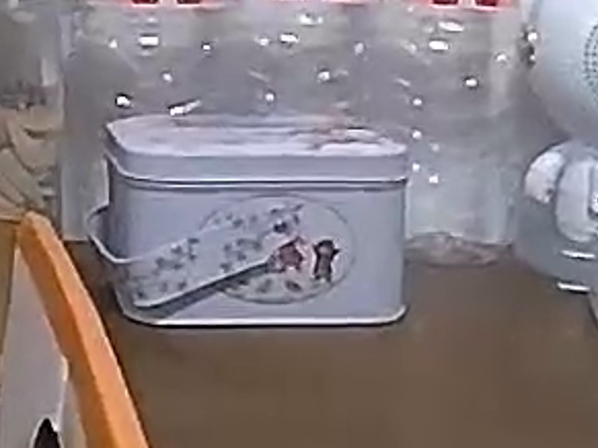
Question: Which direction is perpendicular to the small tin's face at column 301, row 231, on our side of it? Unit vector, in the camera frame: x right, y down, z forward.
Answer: (0.31, 0.16, -0.94)

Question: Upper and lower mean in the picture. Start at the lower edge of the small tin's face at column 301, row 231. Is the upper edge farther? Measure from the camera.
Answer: no

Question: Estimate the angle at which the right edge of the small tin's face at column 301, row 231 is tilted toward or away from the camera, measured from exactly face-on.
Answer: 18 degrees away

